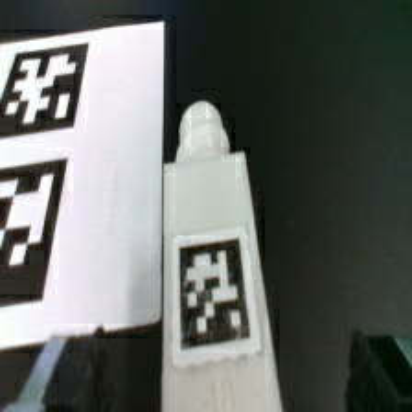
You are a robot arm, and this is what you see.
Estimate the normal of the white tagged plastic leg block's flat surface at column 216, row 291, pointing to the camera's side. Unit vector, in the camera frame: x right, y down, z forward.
(-0.03, -0.63, -0.77)

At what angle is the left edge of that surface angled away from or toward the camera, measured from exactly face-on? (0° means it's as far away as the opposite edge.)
0 degrees

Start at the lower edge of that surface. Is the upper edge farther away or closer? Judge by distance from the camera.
farther away

